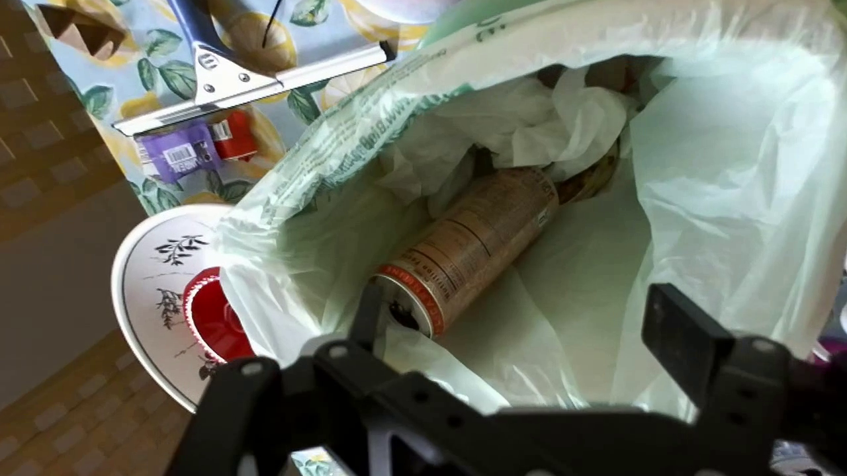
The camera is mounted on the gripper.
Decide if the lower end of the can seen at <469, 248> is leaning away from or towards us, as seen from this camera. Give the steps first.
Ends: lower <397, 321>; upper <544, 173>
Axis, upper to lower (right, down, forward): x=-0.61, y=0.55, z=-0.57
Result: towards
